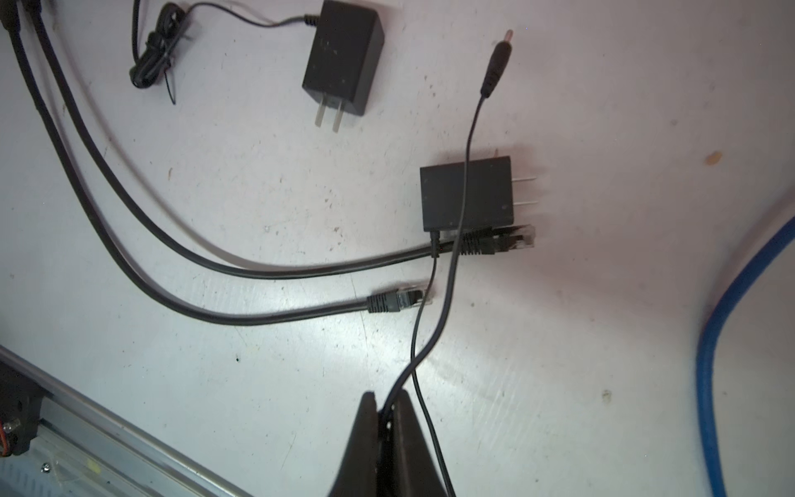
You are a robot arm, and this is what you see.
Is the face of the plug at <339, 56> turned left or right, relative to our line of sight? Left.
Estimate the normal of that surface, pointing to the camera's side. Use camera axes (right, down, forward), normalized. x=-0.15, y=0.08, z=-0.99
